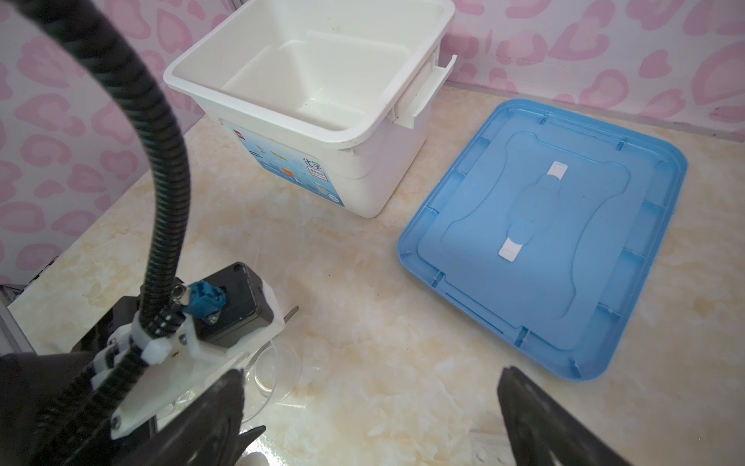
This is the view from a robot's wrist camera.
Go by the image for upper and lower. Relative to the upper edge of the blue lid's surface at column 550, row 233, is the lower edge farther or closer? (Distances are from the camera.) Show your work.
Normal (right, down, forward): (-0.17, -0.48, -0.86)
Result: Closer.
